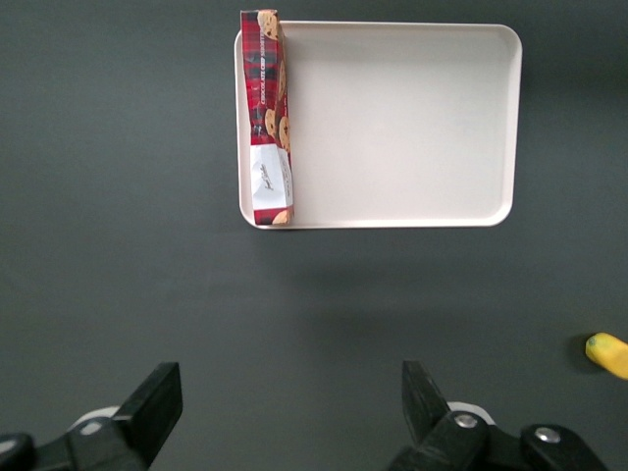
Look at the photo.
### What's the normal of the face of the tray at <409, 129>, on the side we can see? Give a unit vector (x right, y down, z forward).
[0.05, 0.15, -0.99]

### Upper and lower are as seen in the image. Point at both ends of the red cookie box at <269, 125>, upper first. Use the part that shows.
<261, 10> and <275, 224>

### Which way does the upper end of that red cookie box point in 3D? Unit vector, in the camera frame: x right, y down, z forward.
[-0.05, -0.99, -0.12]

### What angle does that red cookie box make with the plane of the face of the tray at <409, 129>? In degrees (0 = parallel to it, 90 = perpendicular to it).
2 degrees

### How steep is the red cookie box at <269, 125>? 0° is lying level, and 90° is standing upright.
1 degree

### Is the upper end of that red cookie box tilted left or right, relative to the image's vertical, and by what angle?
4 degrees left

